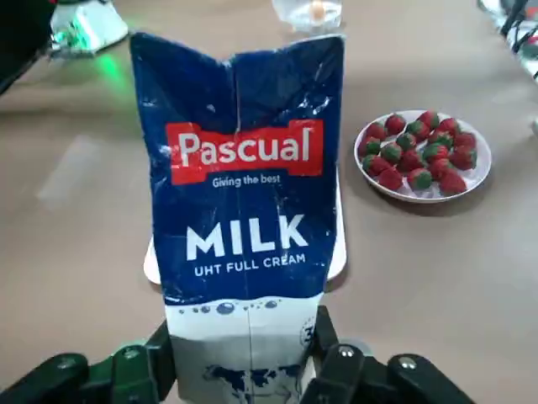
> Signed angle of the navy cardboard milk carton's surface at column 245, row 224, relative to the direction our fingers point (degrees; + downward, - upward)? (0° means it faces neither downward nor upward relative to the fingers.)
10
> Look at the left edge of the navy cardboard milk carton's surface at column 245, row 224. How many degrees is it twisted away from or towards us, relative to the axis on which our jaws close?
7 deg towards us
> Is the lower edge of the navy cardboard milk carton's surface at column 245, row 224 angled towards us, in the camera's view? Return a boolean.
false
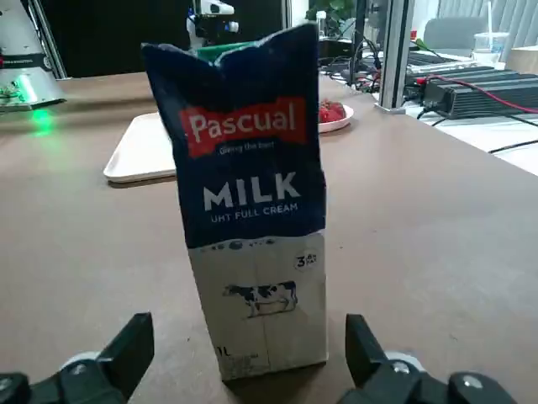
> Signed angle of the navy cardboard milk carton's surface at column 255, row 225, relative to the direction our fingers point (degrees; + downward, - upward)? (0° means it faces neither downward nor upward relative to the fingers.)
21
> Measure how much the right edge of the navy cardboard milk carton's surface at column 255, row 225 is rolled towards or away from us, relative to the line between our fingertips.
8 deg away from us
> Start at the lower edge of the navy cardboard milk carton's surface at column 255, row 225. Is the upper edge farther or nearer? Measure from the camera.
nearer
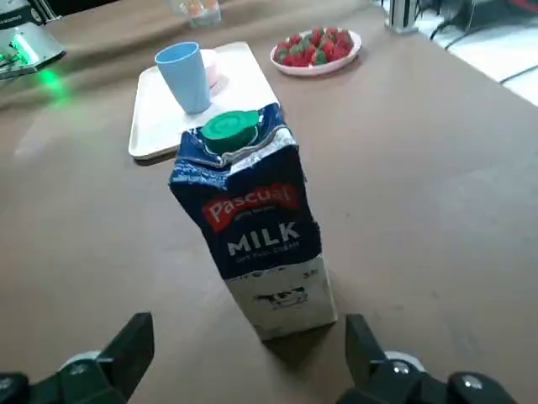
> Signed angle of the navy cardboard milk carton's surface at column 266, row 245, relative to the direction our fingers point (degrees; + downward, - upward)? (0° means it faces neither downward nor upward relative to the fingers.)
36
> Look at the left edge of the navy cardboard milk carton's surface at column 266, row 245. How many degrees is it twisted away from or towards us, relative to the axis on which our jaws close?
9 deg towards us
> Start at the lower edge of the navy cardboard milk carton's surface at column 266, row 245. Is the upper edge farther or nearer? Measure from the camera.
nearer
